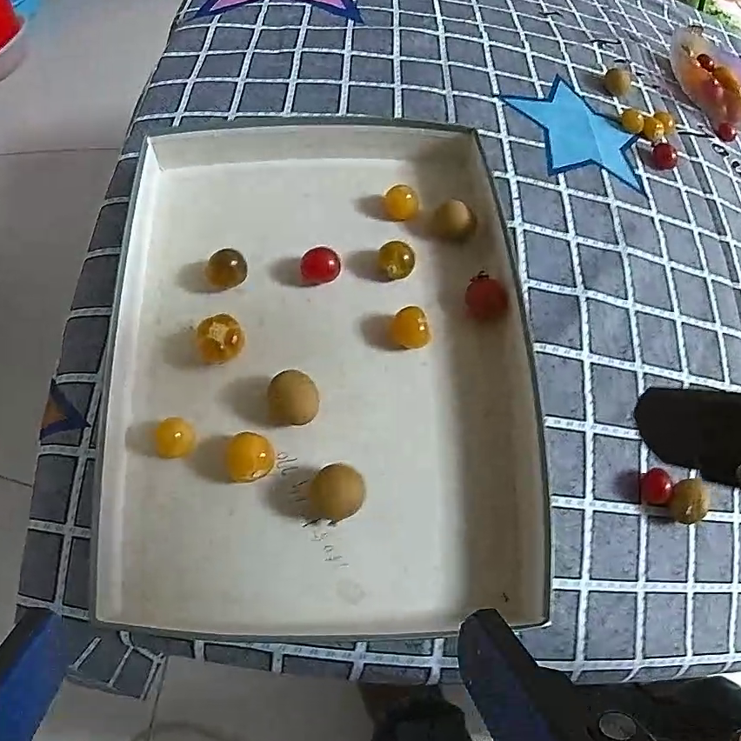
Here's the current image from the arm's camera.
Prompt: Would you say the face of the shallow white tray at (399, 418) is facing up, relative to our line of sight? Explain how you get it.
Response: Normal (right, down, forward): [0.10, -0.38, -0.92]
Result: Yep

